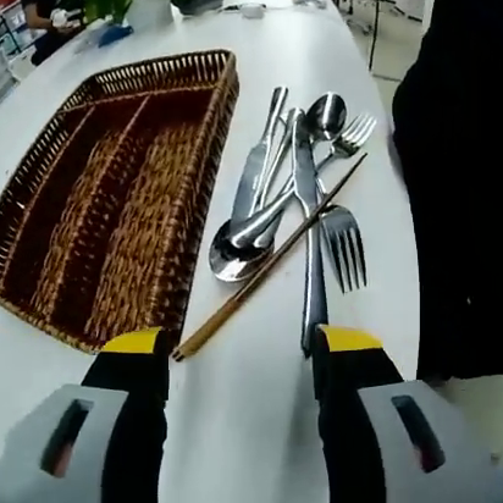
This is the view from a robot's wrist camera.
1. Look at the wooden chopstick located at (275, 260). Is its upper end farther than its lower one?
Yes
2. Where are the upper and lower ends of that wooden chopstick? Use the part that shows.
(365, 152) and (175, 359)
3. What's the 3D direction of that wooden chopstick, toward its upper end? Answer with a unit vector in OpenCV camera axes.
[0.68, -0.70, 0.23]
